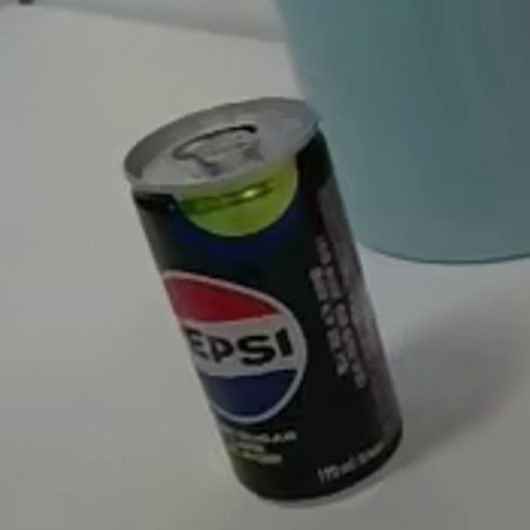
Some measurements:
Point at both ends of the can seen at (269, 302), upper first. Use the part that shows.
(212, 109) and (327, 495)
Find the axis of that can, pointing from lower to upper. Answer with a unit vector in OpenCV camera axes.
(-0.25, -0.87, -0.42)
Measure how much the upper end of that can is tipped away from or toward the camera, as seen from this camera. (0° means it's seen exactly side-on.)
28° toward the camera
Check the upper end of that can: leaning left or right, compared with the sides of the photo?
left
